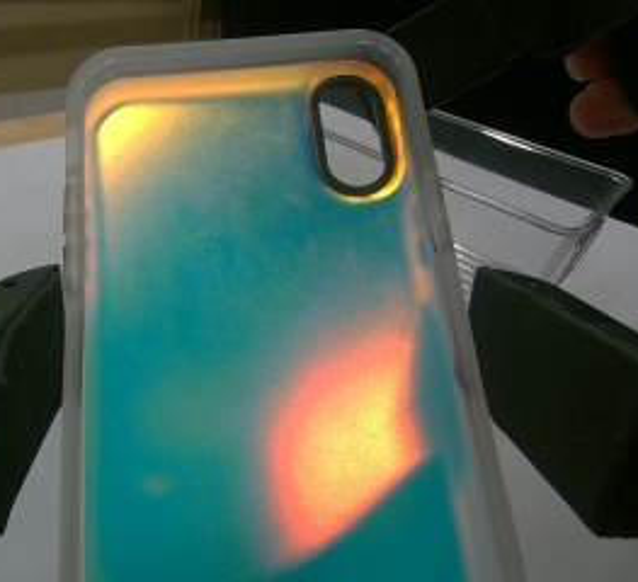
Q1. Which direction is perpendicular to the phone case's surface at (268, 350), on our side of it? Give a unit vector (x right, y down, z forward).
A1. x=0.15, y=-0.30, z=-0.94

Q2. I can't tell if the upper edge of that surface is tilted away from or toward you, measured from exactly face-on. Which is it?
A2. Away

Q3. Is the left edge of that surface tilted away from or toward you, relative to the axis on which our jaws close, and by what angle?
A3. 3° away

